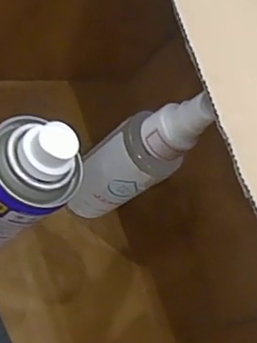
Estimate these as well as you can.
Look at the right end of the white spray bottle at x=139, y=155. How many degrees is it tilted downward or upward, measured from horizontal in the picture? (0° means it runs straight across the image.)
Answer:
39 degrees up.
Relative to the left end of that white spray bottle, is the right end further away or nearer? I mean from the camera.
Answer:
Nearer.
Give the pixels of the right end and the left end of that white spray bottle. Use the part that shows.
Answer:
x=209, y=98 and x=71, y=212
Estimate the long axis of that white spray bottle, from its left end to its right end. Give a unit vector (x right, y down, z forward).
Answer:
[0.58, -0.46, -0.67]
